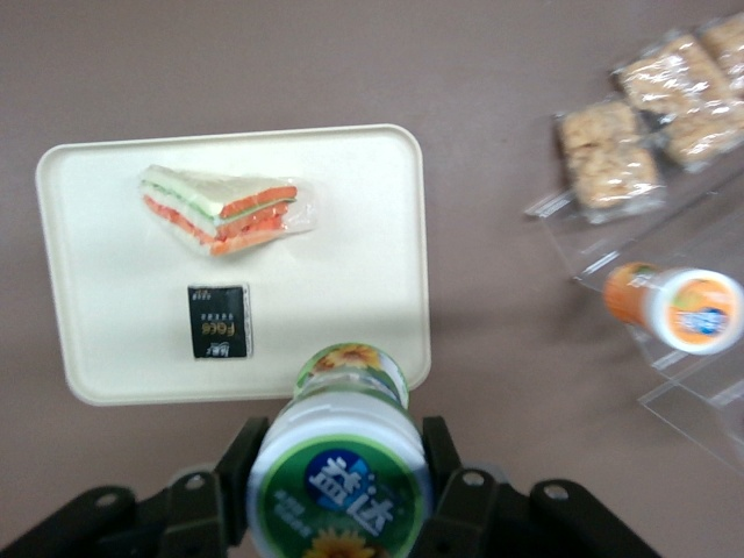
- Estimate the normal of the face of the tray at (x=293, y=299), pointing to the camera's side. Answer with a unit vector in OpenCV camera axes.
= (-0.03, 0.12, -0.99)
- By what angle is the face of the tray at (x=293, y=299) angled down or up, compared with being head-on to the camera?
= 10° down
